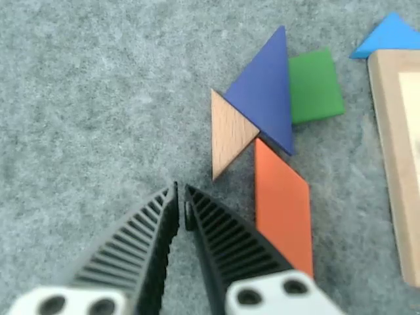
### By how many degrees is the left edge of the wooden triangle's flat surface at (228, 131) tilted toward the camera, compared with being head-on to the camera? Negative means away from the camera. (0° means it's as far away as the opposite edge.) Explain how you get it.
Normal (right, down, forward): (0.05, -0.13, -0.99)
Result: 6

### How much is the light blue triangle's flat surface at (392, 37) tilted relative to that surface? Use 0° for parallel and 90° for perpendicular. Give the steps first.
Normal (right, down, forward): (0.06, -0.09, -0.99)
Other normal: (0.05, -0.13, -0.99)
Result: 2 degrees

